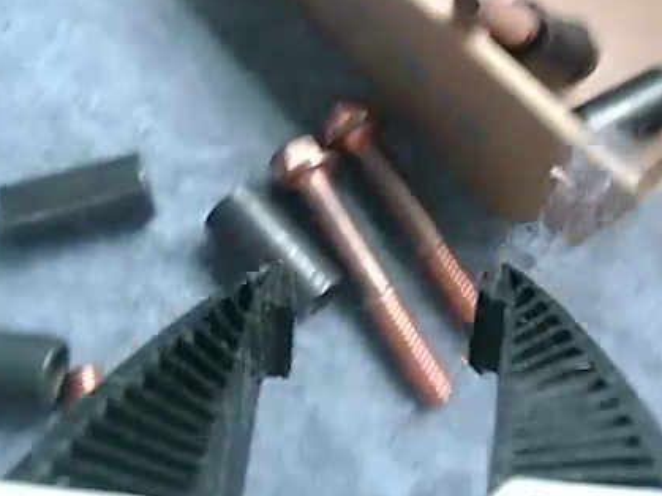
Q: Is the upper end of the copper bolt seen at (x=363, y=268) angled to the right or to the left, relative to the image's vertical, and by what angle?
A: 30° to the left
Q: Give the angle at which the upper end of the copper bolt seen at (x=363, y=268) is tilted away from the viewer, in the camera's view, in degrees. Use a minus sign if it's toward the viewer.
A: 7
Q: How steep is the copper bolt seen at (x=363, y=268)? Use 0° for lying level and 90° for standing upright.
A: 6°
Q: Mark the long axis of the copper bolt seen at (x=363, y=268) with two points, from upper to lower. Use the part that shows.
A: (x=290, y=141) and (x=441, y=404)
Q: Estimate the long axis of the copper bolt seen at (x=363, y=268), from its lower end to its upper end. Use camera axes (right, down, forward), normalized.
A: [-0.49, -0.86, 0.16]
